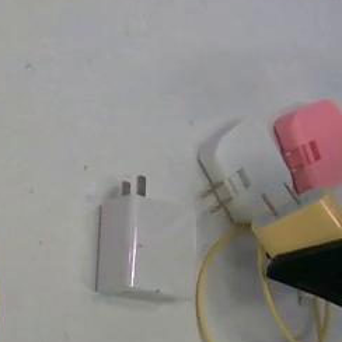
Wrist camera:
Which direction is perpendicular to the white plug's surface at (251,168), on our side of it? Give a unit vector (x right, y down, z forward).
[0.69, -0.24, -0.68]
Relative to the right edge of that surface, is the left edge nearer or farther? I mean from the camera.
nearer
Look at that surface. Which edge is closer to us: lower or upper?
the lower edge
